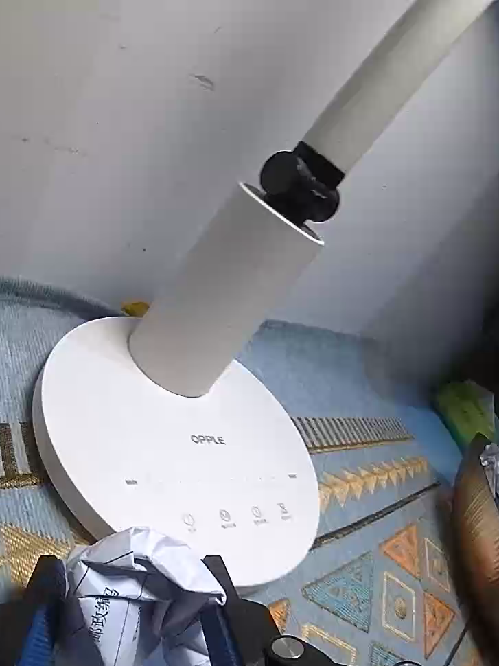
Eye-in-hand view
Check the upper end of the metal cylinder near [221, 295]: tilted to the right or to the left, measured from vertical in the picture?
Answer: Right
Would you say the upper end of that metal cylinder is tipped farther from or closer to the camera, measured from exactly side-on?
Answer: Closer
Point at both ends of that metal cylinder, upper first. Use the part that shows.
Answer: [286, 210] and [155, 382]
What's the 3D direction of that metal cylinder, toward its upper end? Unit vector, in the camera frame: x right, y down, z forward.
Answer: (0.60, -0.71, -0.37)
